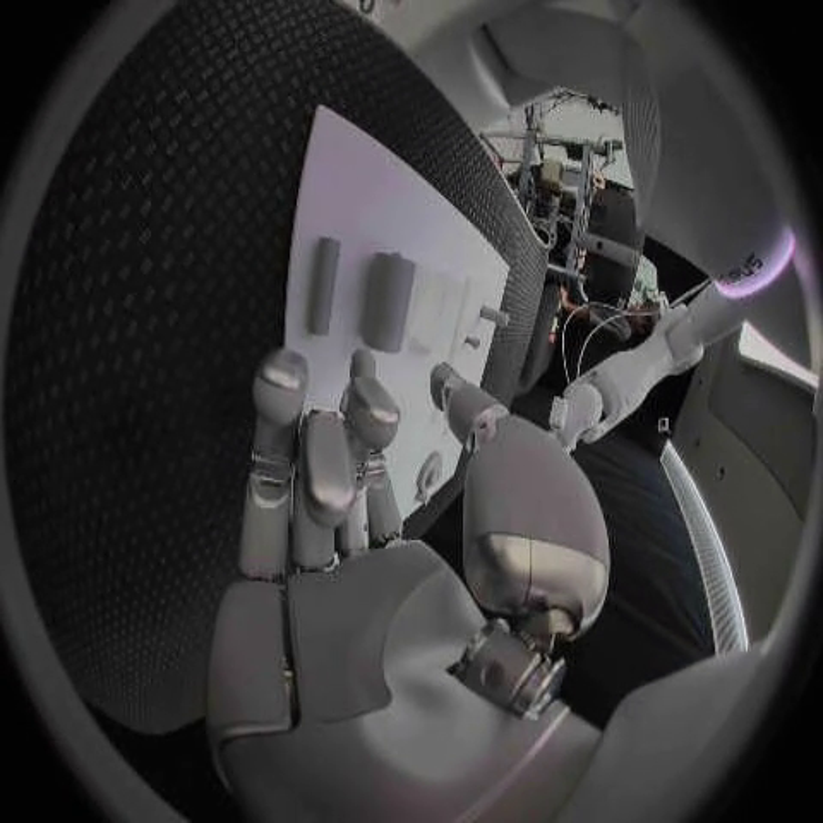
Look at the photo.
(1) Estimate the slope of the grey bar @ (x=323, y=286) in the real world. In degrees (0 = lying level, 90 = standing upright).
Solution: 7°
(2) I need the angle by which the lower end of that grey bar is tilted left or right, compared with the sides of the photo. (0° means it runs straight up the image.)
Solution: left by 8°
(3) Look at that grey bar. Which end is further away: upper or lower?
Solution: lower
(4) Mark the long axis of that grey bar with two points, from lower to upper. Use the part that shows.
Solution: (x=317, y=335) and (x=331, y=238)
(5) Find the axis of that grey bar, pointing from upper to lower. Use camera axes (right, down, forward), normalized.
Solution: (-0.29, 0.83, 0.47)
